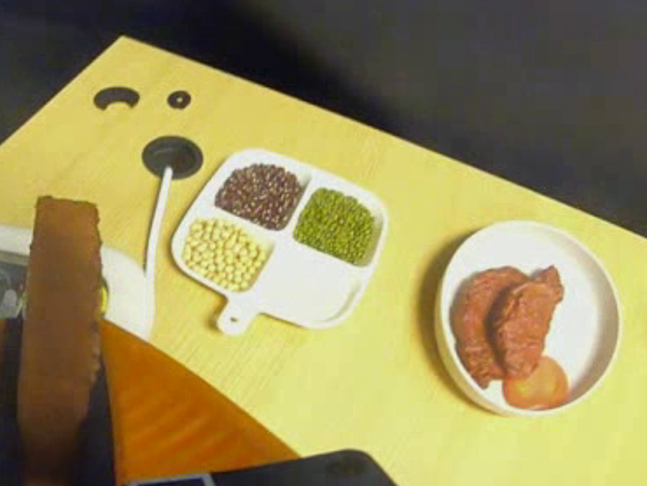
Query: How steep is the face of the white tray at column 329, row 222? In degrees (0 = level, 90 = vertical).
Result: 0°
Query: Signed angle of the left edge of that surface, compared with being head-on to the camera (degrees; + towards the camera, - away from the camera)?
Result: 21
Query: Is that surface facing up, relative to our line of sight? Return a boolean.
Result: True
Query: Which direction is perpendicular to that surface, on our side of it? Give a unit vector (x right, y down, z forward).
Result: (0.30, -0.53, -0.80)
